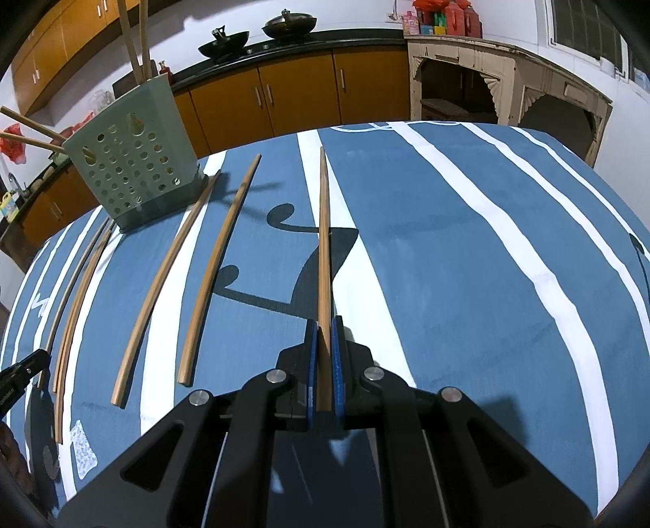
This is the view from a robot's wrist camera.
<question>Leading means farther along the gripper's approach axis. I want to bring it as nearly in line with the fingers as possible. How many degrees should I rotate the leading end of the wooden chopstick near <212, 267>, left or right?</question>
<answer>0 degrees</answer>
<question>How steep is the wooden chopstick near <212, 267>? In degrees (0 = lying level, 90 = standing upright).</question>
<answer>0 degrees</answer>
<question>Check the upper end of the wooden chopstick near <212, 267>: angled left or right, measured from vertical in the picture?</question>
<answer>Right</answer>
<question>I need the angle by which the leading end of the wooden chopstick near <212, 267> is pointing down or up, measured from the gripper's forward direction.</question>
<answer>35 degrees up</answer>
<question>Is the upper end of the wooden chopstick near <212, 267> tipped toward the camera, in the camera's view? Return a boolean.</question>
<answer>False</answer>
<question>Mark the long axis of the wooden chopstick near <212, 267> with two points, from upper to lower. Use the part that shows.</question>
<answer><260, 154> and <181, 384></answer>
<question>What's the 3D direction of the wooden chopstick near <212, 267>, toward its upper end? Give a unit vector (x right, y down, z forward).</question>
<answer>x=-0.01, y=-0.76, z=0.65</answer>
